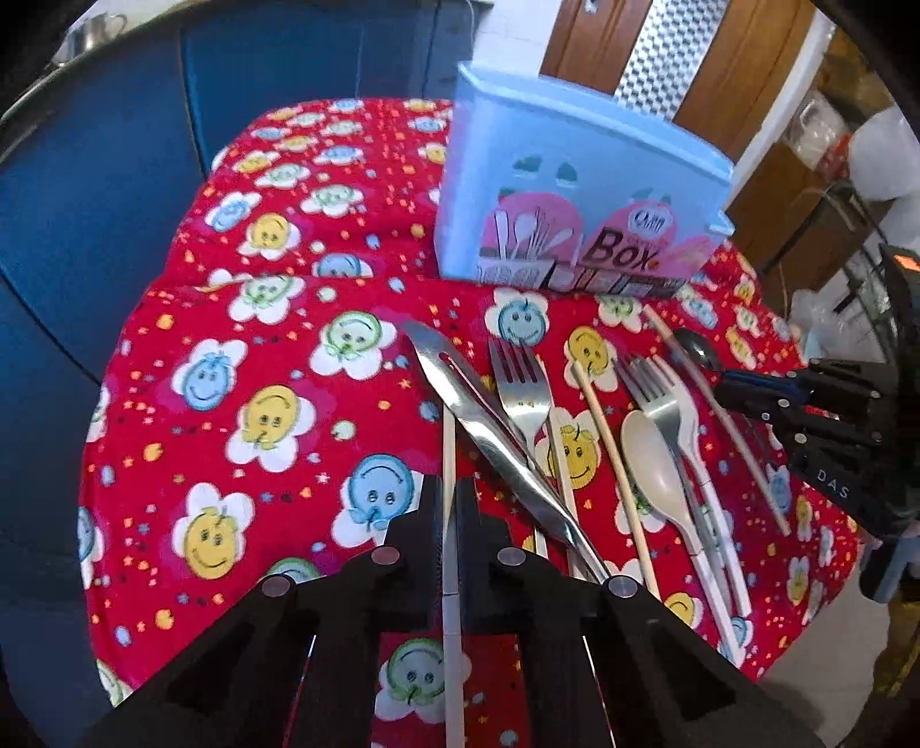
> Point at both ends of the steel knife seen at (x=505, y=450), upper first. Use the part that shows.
(x=405, y=318) and (x=602, y=583)
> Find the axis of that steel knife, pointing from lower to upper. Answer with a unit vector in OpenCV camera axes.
x=-0.58, y=-0.76, z=0.30
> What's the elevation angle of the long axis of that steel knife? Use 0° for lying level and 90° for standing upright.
0°
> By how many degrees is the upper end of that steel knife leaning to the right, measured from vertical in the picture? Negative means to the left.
-37
